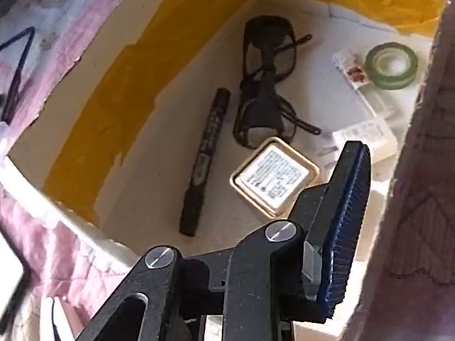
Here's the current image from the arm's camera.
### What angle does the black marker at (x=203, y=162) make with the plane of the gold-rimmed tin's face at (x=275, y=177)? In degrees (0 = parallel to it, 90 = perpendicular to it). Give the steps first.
Ends: upper (x=225, y=88); lower (x=185, y=236)
Axis, lower to upper (right, down, forward): (0.24, -0.89, 0.40)
Other normal: (-0.29, -0.47, -0.83)
Result: 1°

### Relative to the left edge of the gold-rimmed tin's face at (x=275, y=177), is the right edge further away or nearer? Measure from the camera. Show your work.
Normal (right, down, forward): (-0.29, -0.47, -0.83)
Result: nearer

